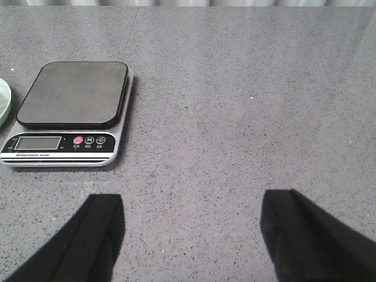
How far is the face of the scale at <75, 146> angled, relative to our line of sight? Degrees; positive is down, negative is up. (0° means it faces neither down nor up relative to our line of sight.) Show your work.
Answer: Normal (right, down, forward): x=0.00, y=-0.57, z=-0.82
Result: -36
